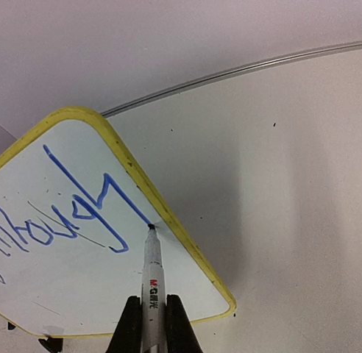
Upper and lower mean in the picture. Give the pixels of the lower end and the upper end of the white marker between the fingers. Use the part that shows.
(153,352) and (152,224)

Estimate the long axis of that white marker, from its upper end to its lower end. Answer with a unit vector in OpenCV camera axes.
x=0.11, y=0.39, z=-0.91

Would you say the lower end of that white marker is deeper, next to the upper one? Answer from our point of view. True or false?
False

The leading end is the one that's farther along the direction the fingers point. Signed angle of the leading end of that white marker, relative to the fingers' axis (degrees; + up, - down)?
-3

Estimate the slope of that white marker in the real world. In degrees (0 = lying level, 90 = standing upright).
24°

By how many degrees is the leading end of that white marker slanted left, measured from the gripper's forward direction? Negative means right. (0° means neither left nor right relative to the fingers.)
1

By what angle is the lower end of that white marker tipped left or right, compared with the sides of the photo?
Right by 1°

